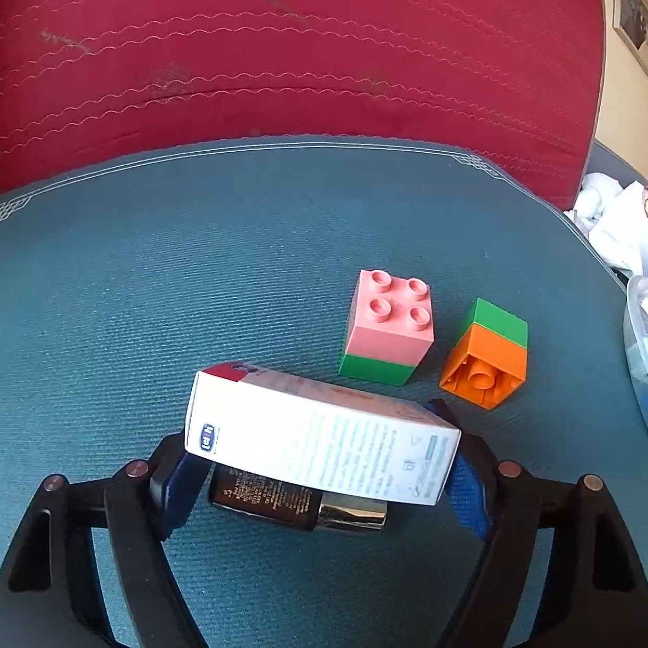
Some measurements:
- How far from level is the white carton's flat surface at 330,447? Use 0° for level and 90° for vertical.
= 37°
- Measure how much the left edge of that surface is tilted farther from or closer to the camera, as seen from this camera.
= closer to the camera by 2°
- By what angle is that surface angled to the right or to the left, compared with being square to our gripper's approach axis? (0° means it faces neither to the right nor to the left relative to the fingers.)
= to the left by 1°
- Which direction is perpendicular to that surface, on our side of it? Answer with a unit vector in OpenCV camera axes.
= [0.01, -0.07, -1.00]
